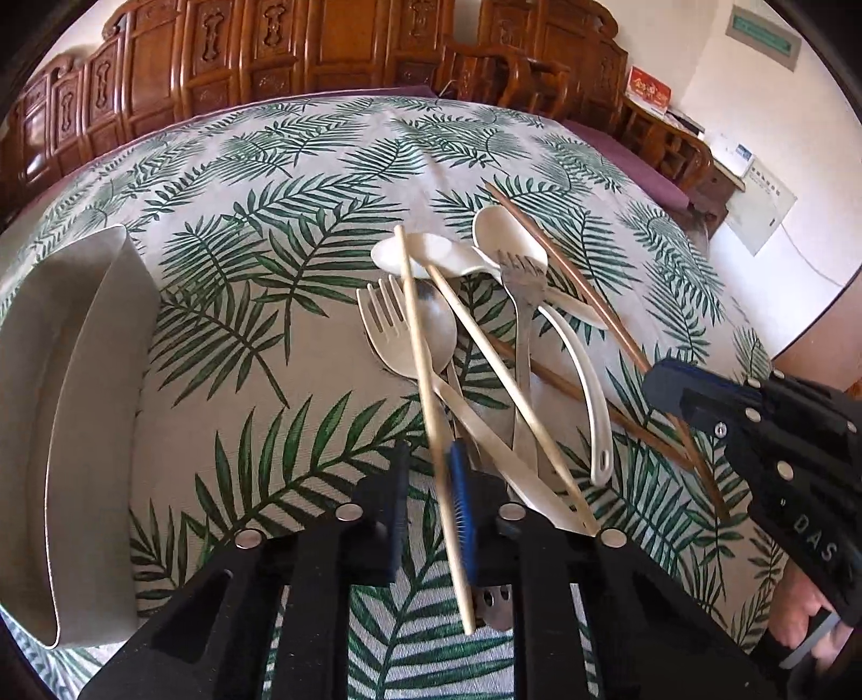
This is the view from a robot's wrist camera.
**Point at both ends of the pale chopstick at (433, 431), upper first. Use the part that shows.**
(399, 225) and (469, 635)

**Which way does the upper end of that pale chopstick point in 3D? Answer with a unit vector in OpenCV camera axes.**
(-0.16, -0.90, 0.41)

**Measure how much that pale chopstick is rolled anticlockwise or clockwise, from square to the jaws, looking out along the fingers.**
12 degrees anticlockwise

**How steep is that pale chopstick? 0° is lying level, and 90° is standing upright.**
7 degrees

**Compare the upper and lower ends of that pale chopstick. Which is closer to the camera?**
the lower end

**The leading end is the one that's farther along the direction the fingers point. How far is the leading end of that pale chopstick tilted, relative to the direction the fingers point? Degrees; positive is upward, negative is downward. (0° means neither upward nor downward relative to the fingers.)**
53

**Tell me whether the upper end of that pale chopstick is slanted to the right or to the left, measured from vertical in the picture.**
to the left

